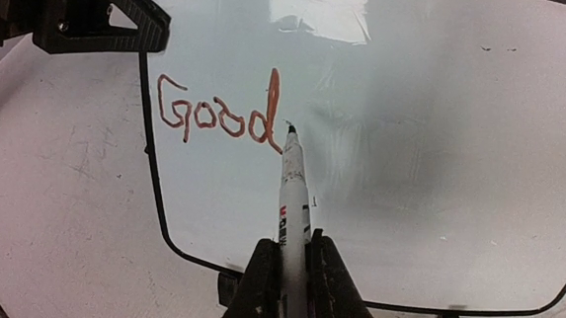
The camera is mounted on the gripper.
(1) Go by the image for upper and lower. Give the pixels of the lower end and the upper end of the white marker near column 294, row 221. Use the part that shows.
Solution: column 294, row 317 and column 293, row 124
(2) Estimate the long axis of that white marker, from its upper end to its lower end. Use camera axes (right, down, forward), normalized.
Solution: (-0.03, 0.58, -0.81)
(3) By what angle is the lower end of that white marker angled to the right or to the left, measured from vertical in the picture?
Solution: 0 deg.
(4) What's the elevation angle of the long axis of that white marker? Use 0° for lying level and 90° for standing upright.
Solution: 25 deg.
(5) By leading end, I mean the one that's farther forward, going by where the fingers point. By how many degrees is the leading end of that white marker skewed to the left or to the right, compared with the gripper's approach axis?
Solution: 0 deg.
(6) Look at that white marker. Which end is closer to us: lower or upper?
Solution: The lower end.
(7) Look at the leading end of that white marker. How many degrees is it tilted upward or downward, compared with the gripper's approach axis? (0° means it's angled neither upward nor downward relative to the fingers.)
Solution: Downward by 4 deg.
